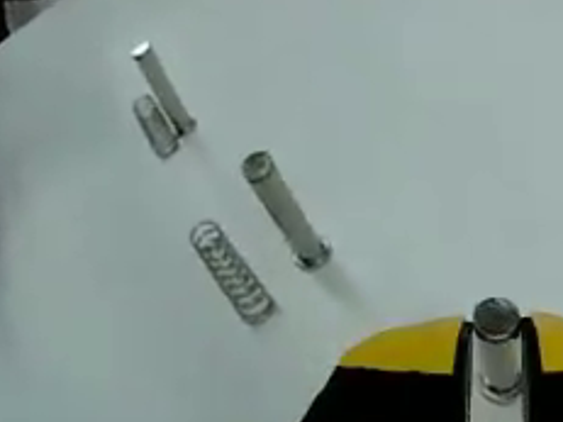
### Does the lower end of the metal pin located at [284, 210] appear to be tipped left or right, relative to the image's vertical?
right

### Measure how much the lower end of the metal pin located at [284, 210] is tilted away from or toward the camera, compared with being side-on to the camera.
away by 46°

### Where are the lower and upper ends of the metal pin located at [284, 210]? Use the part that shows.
[321, 265] and [250, 154]

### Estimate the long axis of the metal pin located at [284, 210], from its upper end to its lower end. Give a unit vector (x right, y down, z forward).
(0.39, 0.59, 0.71)

